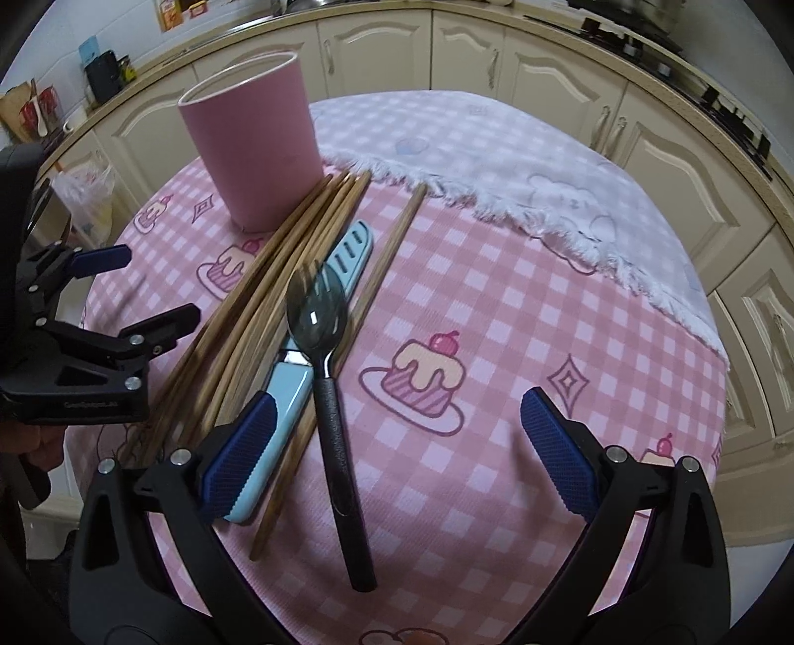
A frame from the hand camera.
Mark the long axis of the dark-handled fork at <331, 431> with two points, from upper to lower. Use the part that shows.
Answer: <311, 264> and <368, 591>
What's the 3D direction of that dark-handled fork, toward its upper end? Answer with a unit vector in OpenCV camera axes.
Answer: [-0.21, -0.89, 0.41]
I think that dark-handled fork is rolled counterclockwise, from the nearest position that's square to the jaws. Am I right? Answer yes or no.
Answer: yes
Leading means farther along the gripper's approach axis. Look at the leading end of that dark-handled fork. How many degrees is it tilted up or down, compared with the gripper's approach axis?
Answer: 48 degrees up
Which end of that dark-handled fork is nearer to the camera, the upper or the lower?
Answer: lower
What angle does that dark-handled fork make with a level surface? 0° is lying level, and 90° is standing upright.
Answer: 1 degree
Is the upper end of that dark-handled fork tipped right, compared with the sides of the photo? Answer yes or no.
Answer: no
